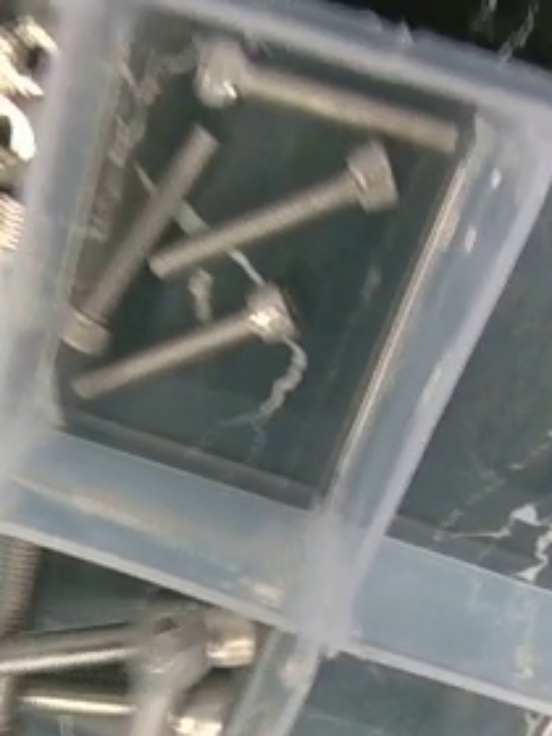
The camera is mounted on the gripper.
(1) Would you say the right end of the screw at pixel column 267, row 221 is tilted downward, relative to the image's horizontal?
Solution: No.
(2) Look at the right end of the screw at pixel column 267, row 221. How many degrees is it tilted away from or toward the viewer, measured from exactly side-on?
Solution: 6 degrees toward the viewer.
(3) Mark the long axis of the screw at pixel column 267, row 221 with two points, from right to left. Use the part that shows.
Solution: column 391, row 171 and column 150, row 268
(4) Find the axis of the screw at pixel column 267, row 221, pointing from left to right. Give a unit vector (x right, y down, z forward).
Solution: (0.94, -0.31, -0.13)
